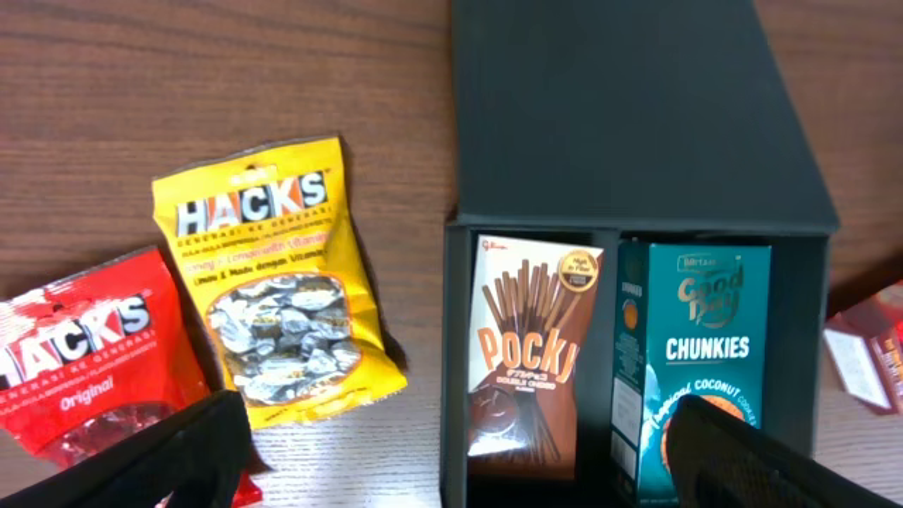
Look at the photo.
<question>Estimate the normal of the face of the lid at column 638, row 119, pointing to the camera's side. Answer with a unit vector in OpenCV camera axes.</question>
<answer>(0.09, -0.37, -0.93)</answer>
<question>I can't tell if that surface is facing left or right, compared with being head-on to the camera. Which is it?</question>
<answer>Right.</answer>
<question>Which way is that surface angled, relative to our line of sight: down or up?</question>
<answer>Up.</answer>
